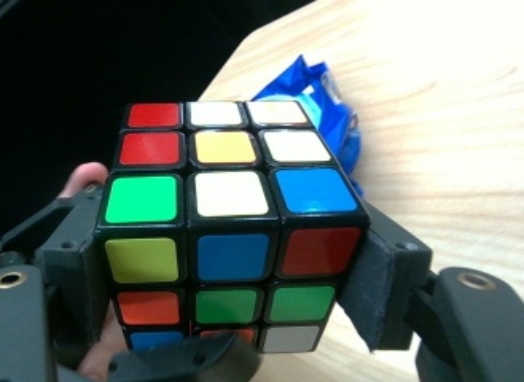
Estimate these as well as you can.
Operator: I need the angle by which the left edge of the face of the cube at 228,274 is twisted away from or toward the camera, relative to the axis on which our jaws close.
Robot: toward by 4°
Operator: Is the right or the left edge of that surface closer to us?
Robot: left
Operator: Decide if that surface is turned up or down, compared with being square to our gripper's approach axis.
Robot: down
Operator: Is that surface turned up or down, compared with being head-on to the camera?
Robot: down
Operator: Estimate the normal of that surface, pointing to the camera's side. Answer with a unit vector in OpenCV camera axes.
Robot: (0.24, 0.56, -0.79)
